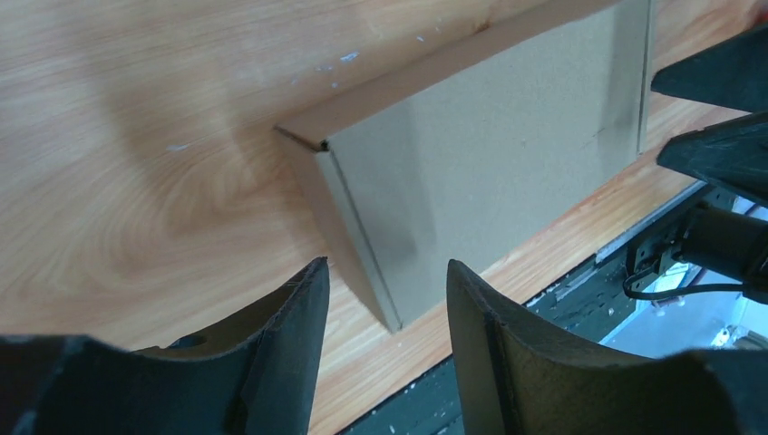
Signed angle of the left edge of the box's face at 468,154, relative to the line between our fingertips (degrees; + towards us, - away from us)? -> 30
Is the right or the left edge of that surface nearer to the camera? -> the left edge
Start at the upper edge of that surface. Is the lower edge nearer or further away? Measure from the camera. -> further away
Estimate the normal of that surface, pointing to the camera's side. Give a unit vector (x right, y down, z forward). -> [0.50, 0.32, -0.81]
